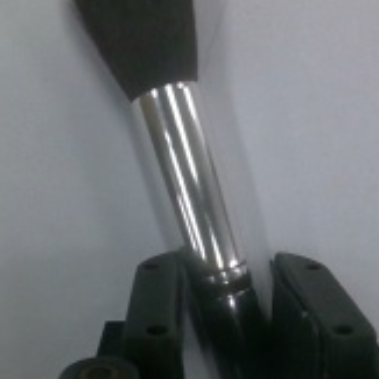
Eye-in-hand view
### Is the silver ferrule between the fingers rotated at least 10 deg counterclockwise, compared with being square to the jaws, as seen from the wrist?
Yes.

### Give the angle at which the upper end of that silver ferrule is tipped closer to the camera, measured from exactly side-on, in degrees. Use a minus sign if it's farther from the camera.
-6

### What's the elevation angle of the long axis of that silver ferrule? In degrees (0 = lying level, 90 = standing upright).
1 deg.

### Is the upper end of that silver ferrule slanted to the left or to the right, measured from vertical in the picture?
Left.

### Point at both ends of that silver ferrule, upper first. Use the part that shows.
(161,86) and (224,286)

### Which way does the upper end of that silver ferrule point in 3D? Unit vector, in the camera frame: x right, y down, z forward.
(-0.30, -0.95, 0.10)

